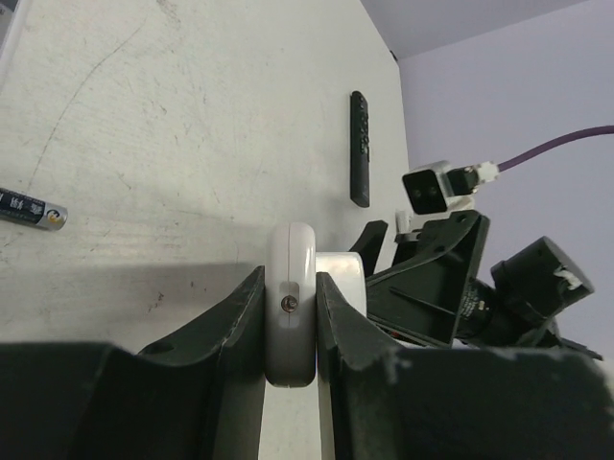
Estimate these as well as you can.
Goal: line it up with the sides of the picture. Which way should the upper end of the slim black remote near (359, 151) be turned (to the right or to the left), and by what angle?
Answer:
0 degrees
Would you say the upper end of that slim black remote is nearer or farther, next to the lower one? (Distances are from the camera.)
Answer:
farther
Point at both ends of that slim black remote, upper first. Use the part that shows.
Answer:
(359, 91) and (359, 207)
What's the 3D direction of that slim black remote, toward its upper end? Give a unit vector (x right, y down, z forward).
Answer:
(0.03, -0.96, 0.27)
